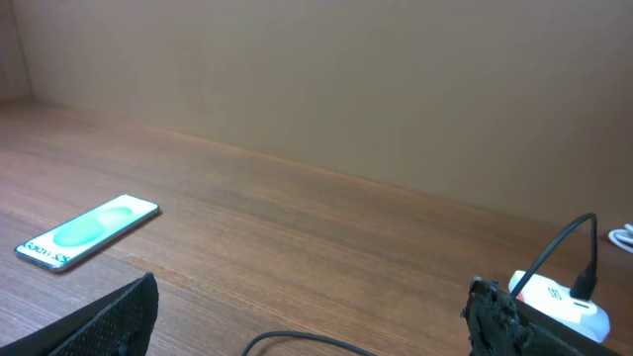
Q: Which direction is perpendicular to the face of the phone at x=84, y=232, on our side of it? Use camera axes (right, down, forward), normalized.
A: x=0.13, y=-0.89, z=-0.43
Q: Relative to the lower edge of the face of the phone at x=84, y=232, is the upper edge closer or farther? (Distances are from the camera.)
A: farther
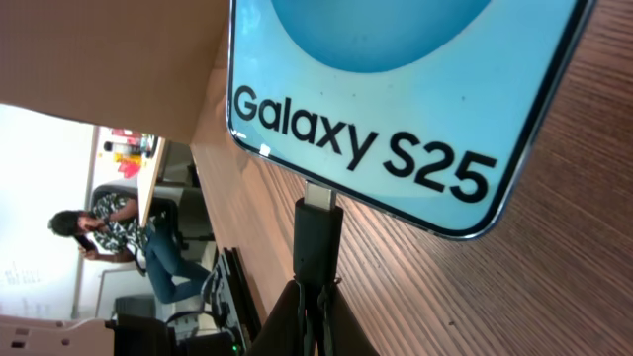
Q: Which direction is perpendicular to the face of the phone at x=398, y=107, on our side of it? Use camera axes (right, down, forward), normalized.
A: x=-0.59, y=0.21, z=-0.78
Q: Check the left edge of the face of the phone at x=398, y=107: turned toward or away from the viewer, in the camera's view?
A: away
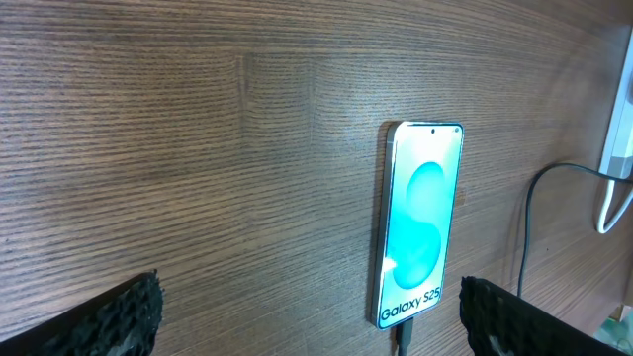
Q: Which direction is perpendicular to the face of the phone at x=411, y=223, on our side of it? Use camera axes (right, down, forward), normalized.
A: x=0.51, y=0.21, z=-0.84
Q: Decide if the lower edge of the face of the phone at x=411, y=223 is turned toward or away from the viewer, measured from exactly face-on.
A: away
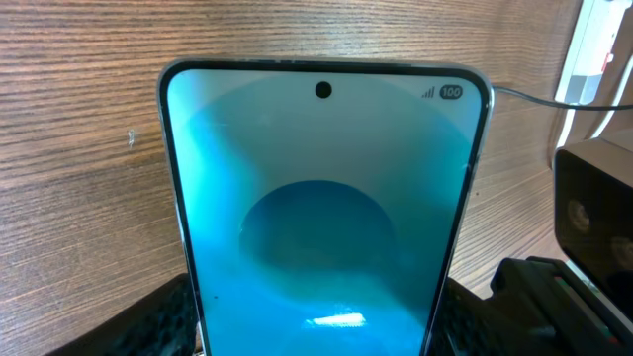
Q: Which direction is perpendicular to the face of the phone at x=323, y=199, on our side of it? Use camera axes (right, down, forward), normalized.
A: x=-0.01, y=0.35, z=-0.94
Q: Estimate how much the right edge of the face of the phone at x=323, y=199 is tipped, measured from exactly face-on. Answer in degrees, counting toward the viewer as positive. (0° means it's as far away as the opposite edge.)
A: -1
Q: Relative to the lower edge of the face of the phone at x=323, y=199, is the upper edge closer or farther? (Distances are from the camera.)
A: closer
